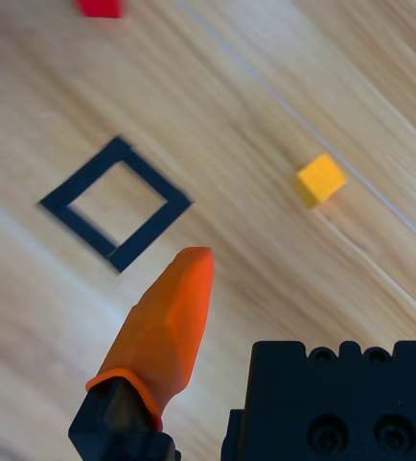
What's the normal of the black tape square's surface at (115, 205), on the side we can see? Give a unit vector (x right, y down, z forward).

(0.00, -0.14, -0.99)

